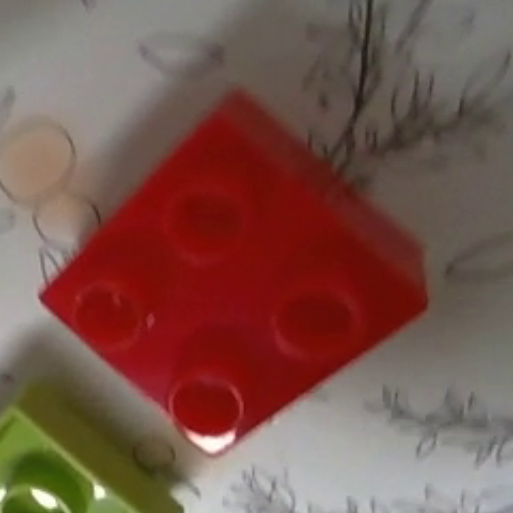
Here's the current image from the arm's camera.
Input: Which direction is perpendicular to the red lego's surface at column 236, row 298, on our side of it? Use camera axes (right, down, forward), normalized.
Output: (-0.07, 0.24, -0.97)
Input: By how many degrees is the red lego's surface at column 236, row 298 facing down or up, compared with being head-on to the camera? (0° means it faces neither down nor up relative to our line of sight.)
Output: down by 17 degrees
